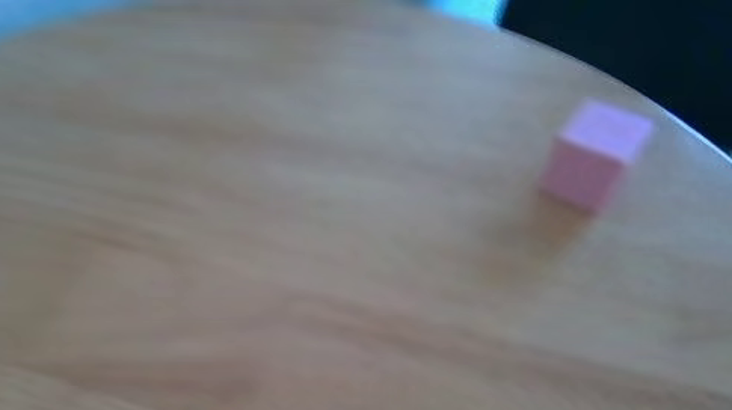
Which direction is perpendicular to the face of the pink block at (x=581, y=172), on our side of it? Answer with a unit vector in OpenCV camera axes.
(-0.52, 0.59, -0.62)

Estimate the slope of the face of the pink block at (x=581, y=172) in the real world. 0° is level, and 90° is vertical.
90 degrees

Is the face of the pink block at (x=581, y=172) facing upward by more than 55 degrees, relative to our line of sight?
No

